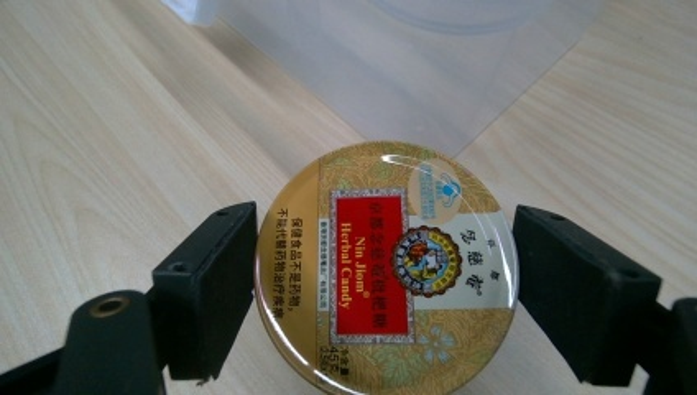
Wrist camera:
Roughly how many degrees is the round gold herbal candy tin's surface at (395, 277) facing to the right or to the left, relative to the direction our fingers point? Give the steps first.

Normal (right, down, forward): [-0.05, -0.33, -0.94]
Fingers: [-0.01, -0.29, 0.96]
Result: to the left by 4°

